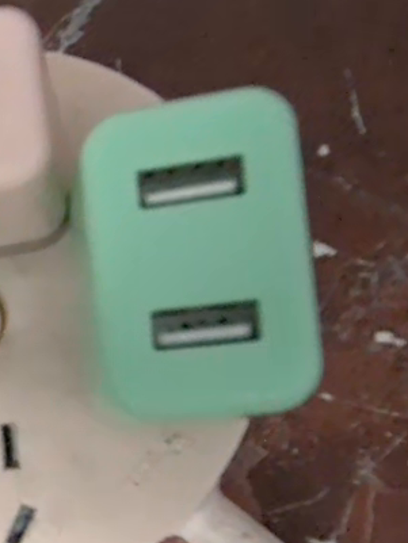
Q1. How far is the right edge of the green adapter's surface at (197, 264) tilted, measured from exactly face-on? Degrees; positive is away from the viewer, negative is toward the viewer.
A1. 6

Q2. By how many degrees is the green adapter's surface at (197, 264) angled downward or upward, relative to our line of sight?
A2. Up by 9°

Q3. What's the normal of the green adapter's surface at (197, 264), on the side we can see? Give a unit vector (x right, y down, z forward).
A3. (0.11, -0.15, -0.98)

